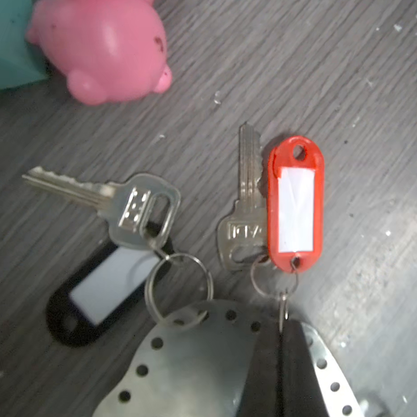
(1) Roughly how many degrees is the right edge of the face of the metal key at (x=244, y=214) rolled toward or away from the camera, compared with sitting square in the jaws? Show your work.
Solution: Normal (right, down, forward): (-0.08, 0.08, -0.99)
Line between the fingertips: (0.98, 0.01, -0.21)
Result: 8 deg away from the camera.
